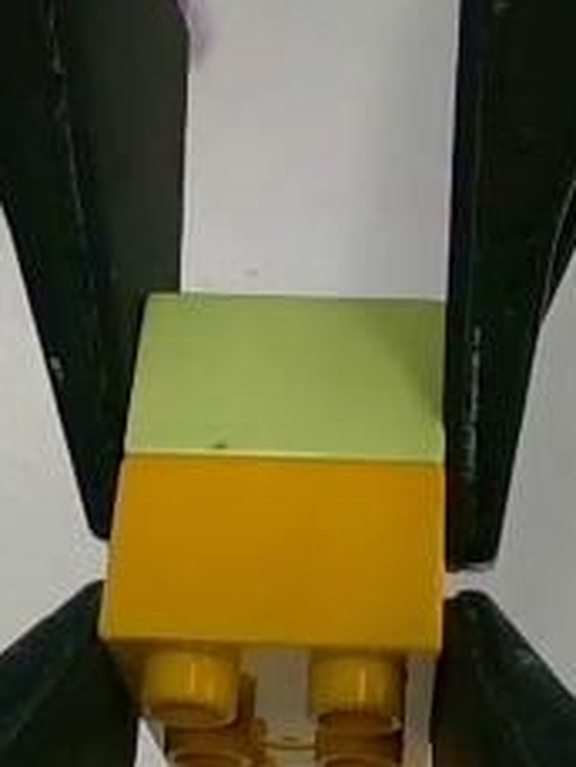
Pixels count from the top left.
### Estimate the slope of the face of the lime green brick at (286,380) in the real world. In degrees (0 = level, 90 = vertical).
18 degrees.

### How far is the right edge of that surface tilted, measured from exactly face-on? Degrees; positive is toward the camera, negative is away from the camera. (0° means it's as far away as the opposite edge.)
4

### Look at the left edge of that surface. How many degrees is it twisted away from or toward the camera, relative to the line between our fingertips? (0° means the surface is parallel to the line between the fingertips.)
2 degrees away.

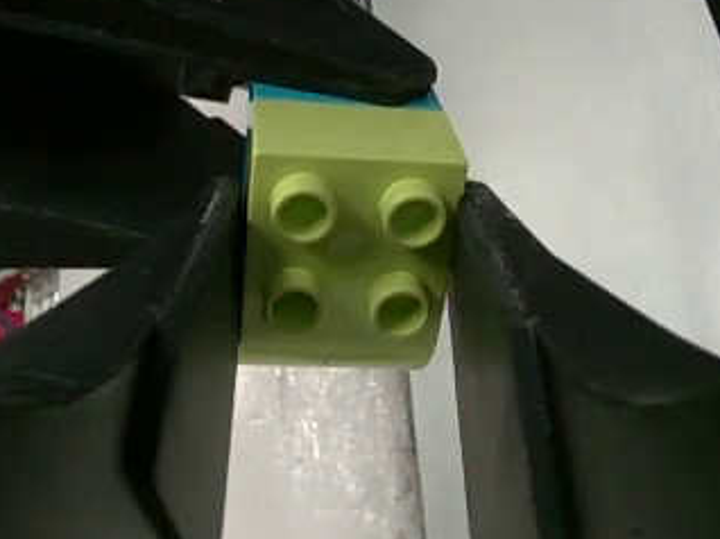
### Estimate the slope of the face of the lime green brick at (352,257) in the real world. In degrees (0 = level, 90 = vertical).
64 degrees.

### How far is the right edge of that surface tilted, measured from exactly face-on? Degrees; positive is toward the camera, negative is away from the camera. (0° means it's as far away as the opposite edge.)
-3

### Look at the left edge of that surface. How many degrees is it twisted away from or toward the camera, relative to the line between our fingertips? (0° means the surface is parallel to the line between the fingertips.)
3 degrees toward.

